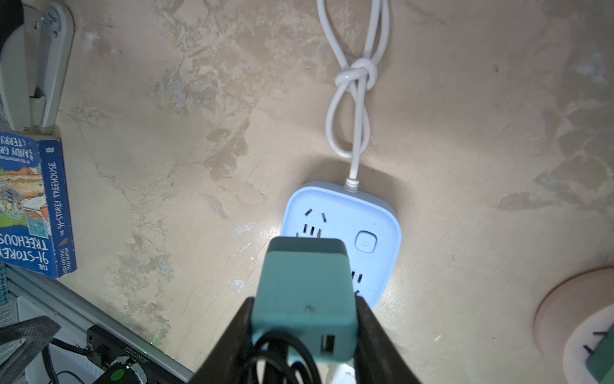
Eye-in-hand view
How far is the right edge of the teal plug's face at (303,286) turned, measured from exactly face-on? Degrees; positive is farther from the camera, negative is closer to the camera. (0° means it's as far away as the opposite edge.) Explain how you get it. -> Normal (right, down, forward): [0.00, -0.86, -0.51]
Result: 0
